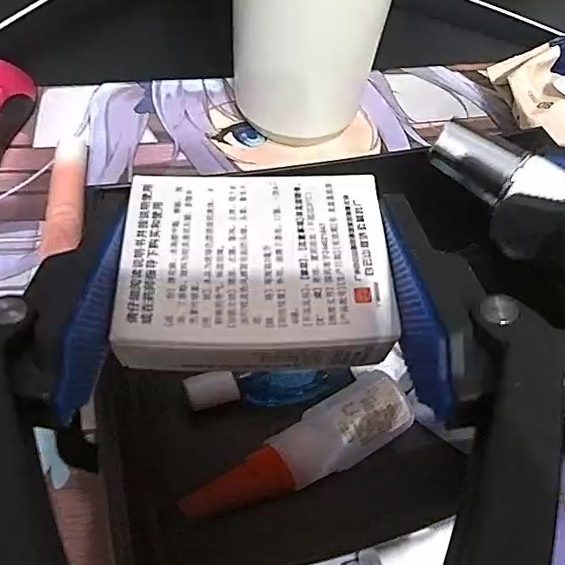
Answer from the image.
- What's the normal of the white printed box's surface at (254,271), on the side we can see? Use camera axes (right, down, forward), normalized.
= x=0.06, y=-0.41, z=-0.91
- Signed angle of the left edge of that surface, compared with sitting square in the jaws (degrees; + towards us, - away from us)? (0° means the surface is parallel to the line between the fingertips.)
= 0
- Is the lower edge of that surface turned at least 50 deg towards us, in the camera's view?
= no
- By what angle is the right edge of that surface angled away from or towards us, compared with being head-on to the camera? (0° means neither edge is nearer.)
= 1 deg away from us
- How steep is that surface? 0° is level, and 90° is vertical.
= 8 deg
